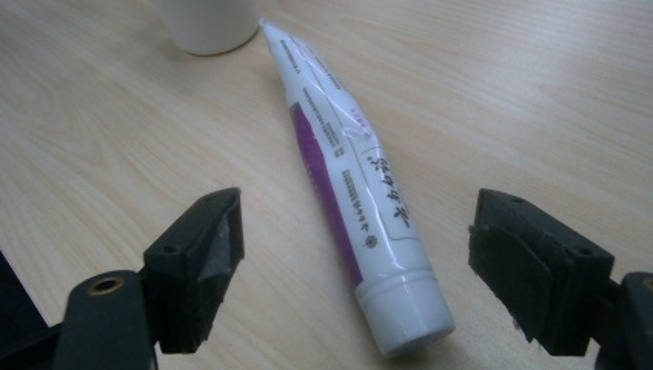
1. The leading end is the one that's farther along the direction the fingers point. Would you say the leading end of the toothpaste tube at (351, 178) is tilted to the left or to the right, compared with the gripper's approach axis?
Left.
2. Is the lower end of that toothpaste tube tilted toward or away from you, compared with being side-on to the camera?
Toward.
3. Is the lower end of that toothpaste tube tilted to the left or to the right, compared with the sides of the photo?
Right.
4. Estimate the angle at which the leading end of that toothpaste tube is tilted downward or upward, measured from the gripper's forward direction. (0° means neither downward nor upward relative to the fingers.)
Up by 37 deg.
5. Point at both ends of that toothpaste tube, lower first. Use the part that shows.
(428, 344) and (275, 14)
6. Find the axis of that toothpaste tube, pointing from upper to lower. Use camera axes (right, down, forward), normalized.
(0.32, 0.78, -0.54)
